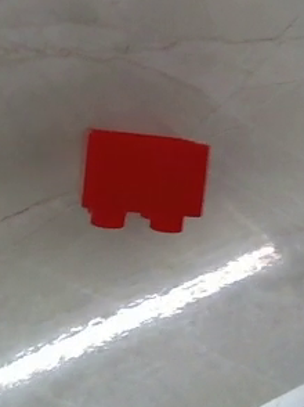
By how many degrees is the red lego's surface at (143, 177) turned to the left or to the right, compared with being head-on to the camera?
4° right
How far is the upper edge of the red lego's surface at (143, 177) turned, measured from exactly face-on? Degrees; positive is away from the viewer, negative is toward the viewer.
-11
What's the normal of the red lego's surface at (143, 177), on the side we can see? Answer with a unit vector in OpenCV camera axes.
[0.09, 0.24, -0.97]
